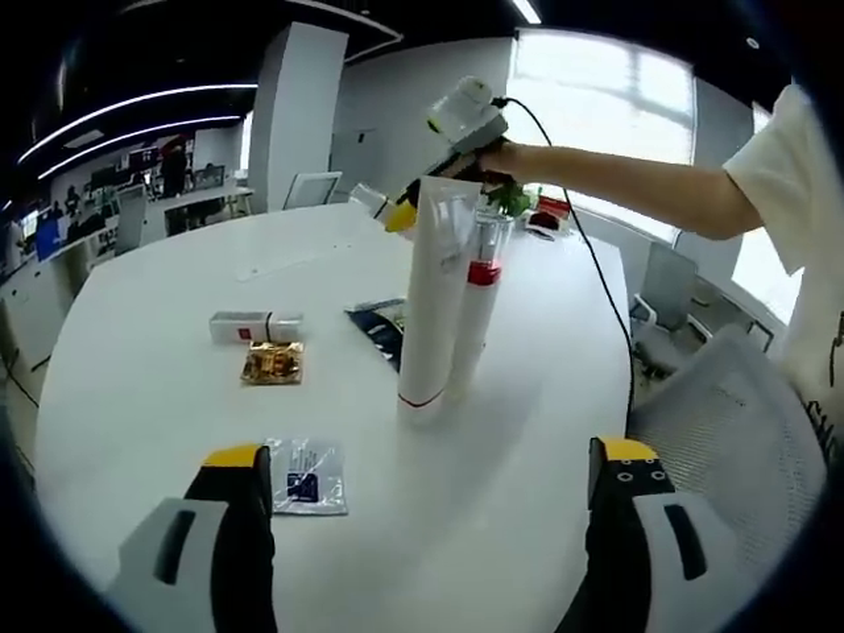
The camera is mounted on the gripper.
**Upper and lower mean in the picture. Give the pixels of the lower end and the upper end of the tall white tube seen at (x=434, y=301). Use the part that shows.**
(x=418, y=423) and (x=450, y=179)

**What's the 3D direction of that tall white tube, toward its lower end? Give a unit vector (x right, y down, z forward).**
x=-0.10, y=0.87, z=0.49

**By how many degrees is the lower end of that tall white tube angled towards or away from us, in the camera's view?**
Away from us by 32 degrees.

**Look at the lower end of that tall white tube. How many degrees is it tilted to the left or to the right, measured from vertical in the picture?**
To the left by 8 degrees.

